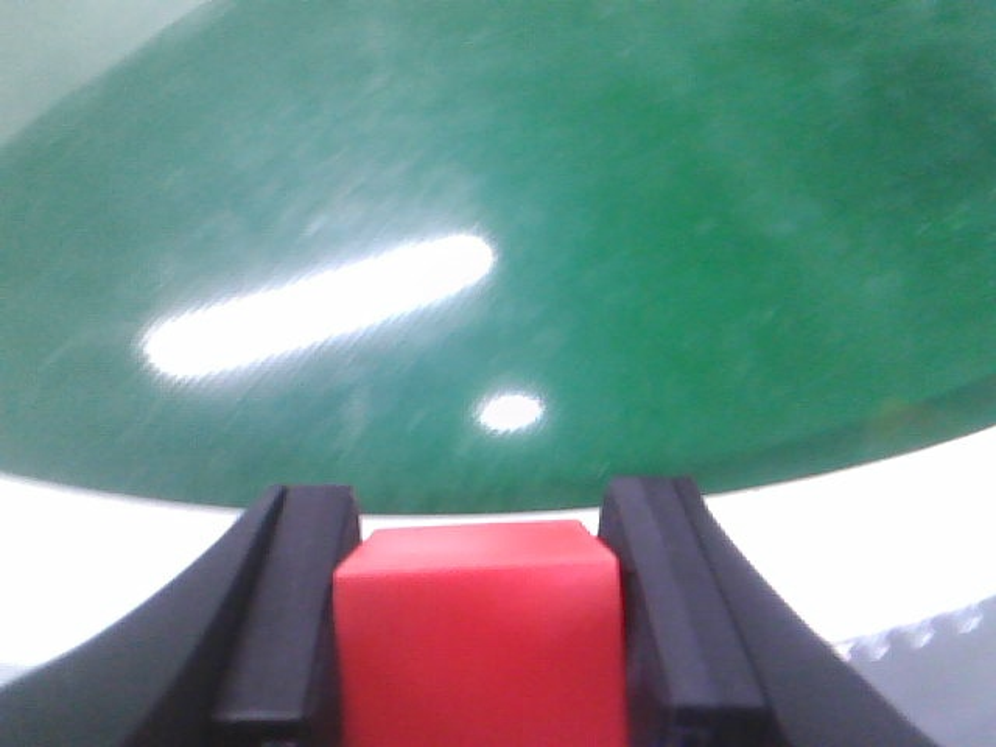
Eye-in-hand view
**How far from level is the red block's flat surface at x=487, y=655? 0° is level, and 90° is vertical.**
30 degrees

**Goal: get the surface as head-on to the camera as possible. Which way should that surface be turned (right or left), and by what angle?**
turn it 4 degrees left

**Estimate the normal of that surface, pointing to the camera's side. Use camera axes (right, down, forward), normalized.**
[0.09, 0.02, -1.00]

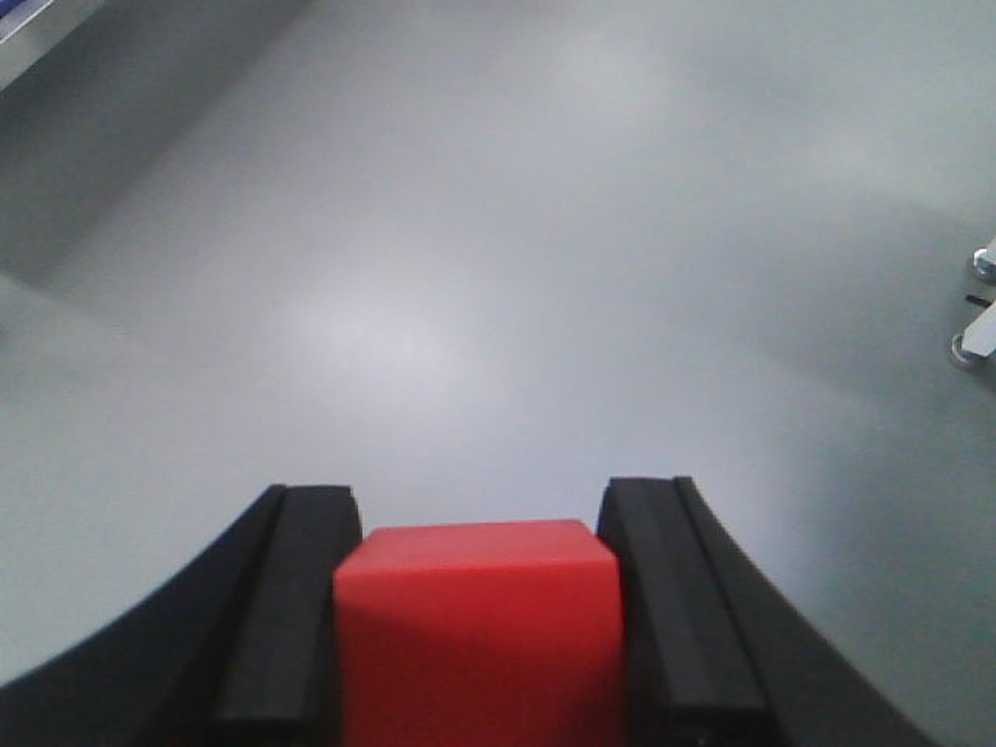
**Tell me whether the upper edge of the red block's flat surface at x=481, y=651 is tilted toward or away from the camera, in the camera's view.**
toward

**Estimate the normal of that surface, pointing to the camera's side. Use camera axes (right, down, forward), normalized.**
[0.06, 0.12, -0.99]

